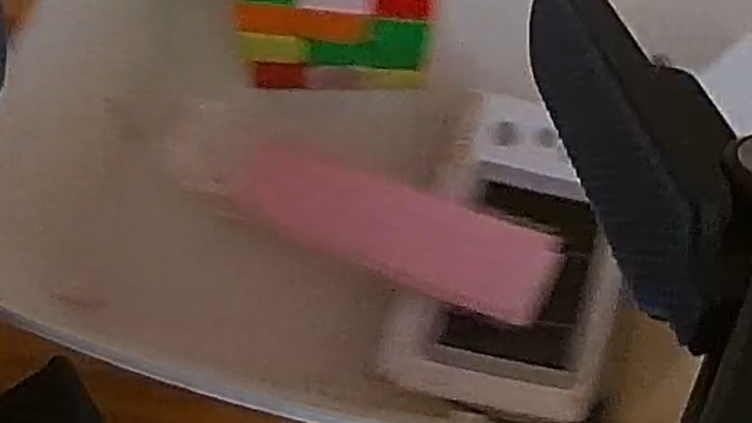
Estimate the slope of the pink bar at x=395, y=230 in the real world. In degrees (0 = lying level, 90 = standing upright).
17°
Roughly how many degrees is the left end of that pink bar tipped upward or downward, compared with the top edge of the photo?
upward by 22°
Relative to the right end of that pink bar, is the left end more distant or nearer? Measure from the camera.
more distant
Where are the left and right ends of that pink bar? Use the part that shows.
x=242, y=161 and x=551, y=288
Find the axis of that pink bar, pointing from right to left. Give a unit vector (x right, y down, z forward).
[-0.86, -0.39, 0.33]
